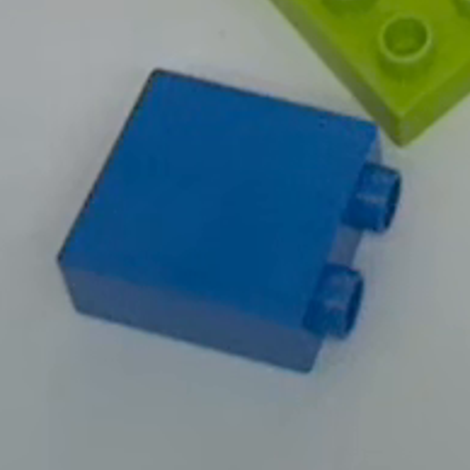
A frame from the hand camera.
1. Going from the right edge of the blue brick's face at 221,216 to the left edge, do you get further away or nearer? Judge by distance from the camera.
further away
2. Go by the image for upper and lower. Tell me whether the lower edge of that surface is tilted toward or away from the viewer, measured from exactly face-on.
toward the viewer
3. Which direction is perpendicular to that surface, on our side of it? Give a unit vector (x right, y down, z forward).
(-0.13, -0.47, -0.87)
